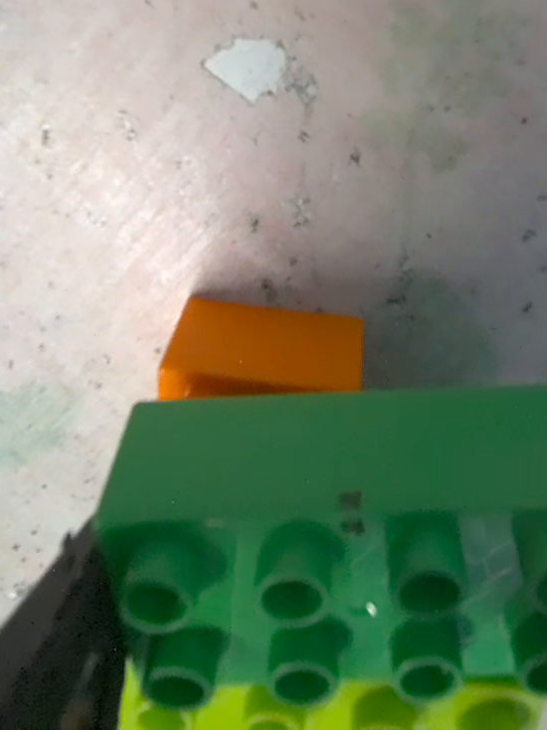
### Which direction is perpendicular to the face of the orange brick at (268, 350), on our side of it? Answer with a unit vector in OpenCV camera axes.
(0.09, -0.78, -0.62)

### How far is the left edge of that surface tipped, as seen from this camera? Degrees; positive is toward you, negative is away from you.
8

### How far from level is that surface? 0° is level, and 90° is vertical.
90°

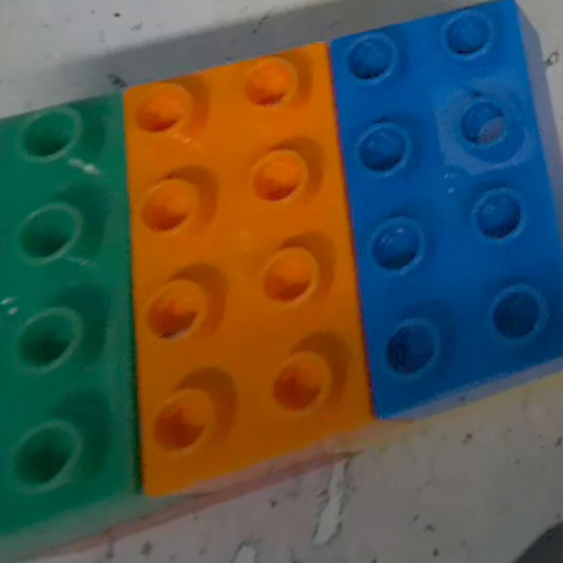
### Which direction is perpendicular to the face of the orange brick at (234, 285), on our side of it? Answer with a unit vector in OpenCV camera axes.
(-0.43, -0.16, -0.89)

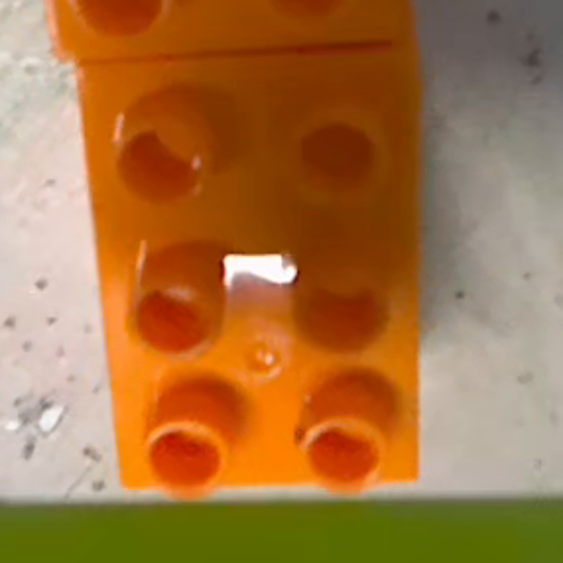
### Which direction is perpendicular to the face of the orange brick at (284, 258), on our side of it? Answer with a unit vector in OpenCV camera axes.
(0.06, 0.58, -0.81)

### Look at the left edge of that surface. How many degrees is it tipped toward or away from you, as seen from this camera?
5° toward

